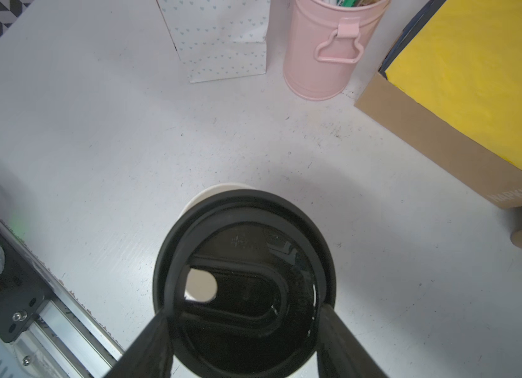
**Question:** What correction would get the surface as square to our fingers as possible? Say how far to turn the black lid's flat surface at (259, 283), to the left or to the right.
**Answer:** turn it 1 degree right

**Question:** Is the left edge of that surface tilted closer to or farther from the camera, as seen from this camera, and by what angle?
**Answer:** 6 degrees closer

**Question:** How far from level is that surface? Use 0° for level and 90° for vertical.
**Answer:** 8 degrees

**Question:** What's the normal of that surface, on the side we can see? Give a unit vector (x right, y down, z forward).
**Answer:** x=0.11, y=-0.12, z=-0.99

